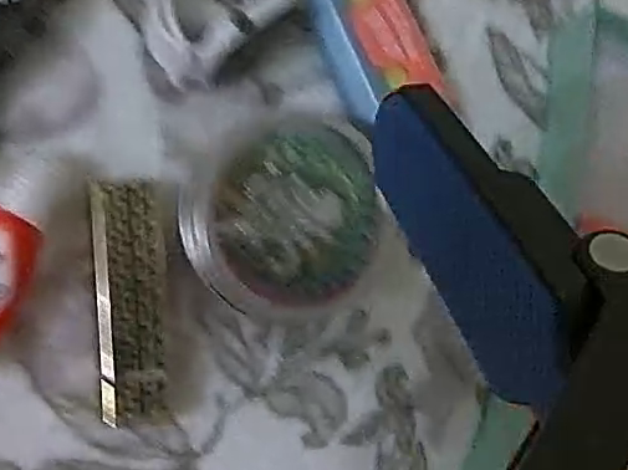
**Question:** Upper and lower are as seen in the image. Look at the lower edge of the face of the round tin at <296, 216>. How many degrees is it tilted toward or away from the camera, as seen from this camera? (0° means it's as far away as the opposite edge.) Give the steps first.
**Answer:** Normal (right, down, forward): [0.35, -0.09, -0.93]
Result: 7 degrees toward the camera

